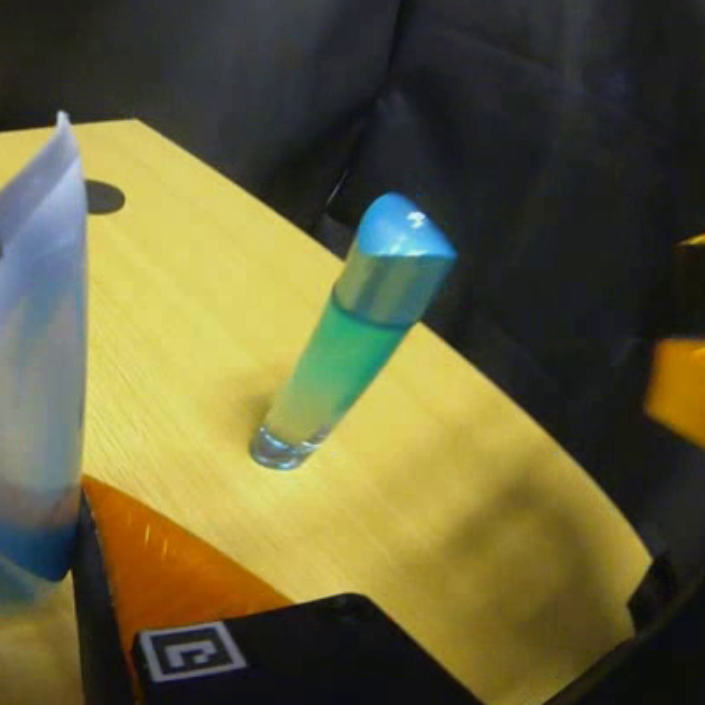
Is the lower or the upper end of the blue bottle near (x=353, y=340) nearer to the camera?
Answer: the upper end
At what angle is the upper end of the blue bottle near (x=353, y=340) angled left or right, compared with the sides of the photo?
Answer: 31 degrees right
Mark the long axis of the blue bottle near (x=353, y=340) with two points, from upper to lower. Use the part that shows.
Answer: (x=423, y=205) and (x=265, y=466)
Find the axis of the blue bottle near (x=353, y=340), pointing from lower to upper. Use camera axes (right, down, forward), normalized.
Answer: (0.38, -0.66, -0.65)
